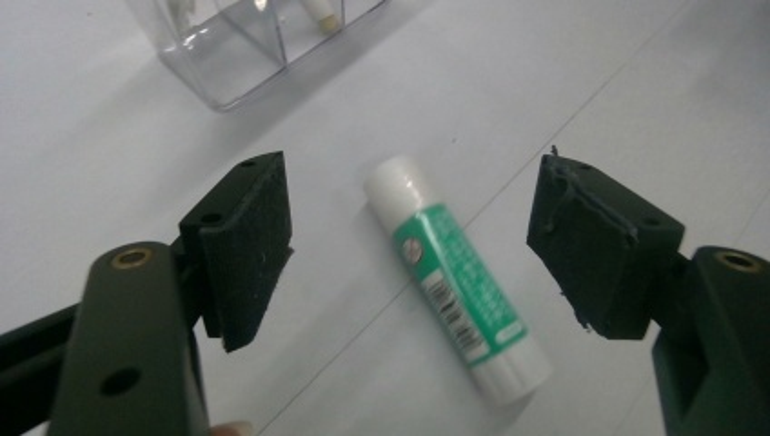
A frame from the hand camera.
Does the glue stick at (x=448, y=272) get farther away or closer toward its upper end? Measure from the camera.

Farther away

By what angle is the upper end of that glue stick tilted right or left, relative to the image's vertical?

Left by 32 degrees

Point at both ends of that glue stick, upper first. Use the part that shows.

(x=381, y=163) and (x=524, y=395)

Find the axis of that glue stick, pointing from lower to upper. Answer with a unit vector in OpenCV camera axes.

x=-0.48, y=-0.81, z=0.34

